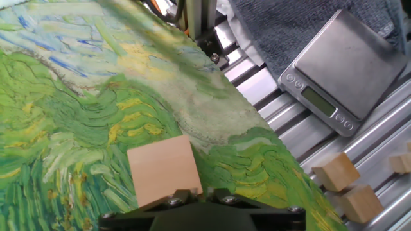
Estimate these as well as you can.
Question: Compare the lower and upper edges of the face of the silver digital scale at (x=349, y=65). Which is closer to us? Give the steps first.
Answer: Normal (right, down, forward): x=0.02, y=-0.17, z=-0.99
Result: The lower edge.

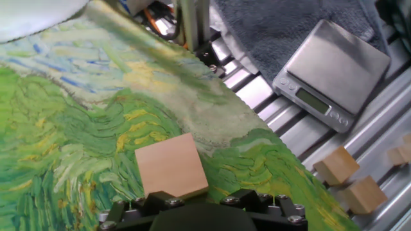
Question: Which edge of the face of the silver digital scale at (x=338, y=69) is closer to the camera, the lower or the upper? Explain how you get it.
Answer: Normal (right, down, forward): x=0.01, y=-0.31, z=-0.95
Result: The lower edge.

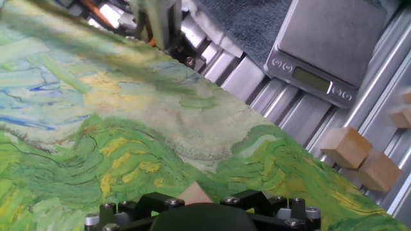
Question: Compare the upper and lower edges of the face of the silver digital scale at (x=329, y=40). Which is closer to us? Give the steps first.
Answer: Normal (right, down, forward): x=0.12, y=-0.09, z=-0.99
Result: The lower edge.

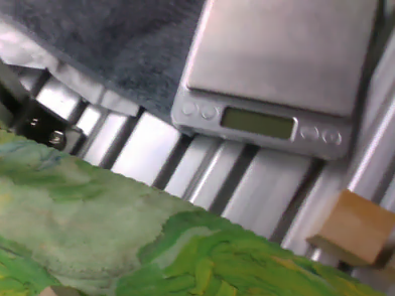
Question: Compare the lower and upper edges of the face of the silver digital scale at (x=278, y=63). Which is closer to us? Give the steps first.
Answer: Normal (right, down, forward): x=0.02, y=-0.31, z=-0.95
Result: The lower edge.

